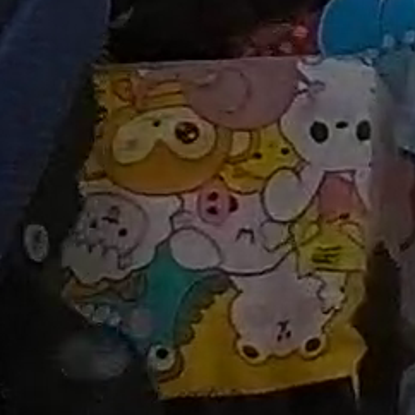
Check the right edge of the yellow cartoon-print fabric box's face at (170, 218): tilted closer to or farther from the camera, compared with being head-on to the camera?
closer

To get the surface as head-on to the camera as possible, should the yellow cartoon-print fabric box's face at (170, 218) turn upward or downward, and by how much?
turn it 18° down

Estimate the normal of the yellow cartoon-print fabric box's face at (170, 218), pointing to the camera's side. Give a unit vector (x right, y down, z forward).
(-0.29, -0.30, -0.91)

